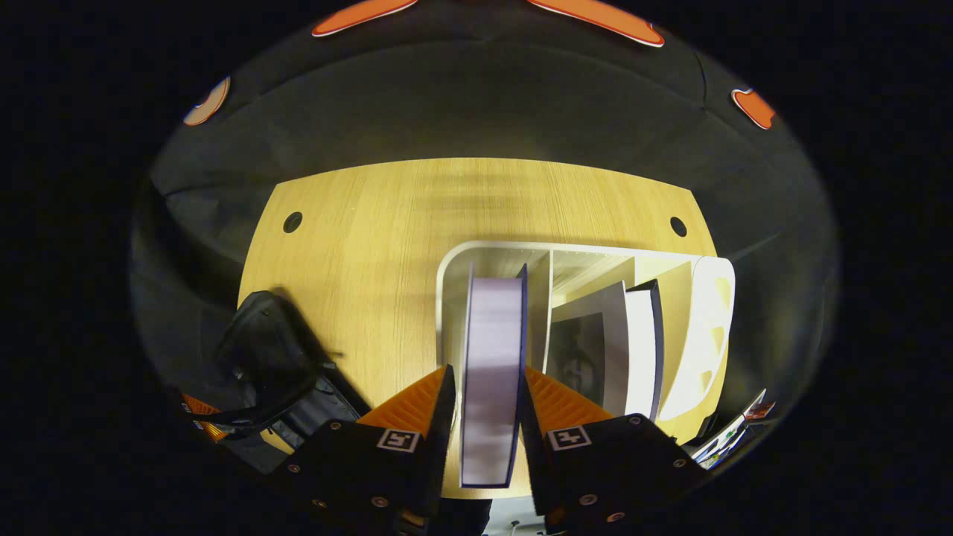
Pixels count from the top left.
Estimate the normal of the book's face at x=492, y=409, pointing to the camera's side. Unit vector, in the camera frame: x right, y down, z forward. x=-0.03, y=-0.36, z=-0.93
